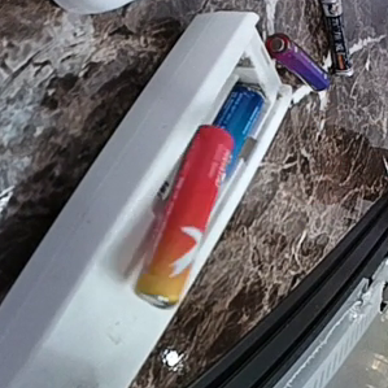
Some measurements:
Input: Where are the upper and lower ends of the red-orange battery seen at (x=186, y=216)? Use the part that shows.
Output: (x=215, y=126) and (x=156, y=306)
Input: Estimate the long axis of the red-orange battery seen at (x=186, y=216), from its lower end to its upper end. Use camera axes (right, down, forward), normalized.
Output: (0.30, -0.91, 0.30)
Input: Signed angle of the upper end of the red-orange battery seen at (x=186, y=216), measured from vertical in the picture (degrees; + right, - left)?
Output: 18
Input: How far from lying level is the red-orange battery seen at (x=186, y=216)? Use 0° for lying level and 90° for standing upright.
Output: 7°.
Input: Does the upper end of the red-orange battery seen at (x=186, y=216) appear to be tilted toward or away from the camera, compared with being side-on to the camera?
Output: Away from the camera.
